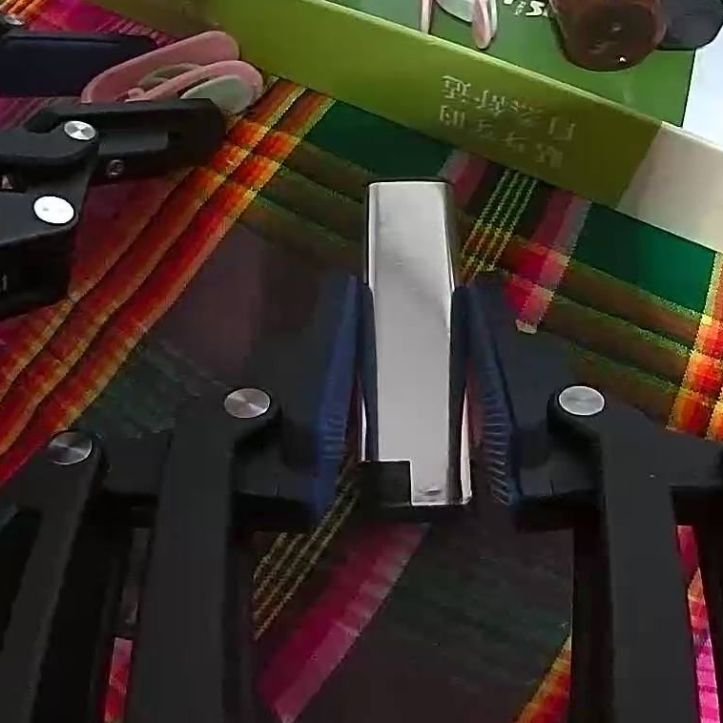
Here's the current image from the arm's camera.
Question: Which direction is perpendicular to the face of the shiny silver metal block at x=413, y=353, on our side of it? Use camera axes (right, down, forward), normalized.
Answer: [-0.08, -0.31, -0.95]

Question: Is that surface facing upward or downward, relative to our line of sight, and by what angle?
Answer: Upward by 19 deg

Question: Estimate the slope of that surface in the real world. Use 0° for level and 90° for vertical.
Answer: 2 deg

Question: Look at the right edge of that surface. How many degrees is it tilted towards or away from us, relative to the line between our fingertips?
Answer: Towards us by 1 deg

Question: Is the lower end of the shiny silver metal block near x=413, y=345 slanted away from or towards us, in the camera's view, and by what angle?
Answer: Towards us by 22 deg

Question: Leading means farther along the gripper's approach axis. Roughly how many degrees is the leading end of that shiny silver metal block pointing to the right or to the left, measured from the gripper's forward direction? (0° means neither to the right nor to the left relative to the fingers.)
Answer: To the left by 3 deg

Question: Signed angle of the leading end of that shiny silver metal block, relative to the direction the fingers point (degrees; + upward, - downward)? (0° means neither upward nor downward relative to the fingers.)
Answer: 36

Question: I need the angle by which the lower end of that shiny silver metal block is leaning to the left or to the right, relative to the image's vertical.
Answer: To the right by 3 deg

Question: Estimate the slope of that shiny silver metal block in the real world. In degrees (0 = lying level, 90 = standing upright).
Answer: 1 deg

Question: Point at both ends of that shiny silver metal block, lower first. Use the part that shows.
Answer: x=421, y=510 and x=404, y=179

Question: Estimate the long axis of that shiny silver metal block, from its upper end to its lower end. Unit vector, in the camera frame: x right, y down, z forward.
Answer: [0.00, 0.95, -0.32]

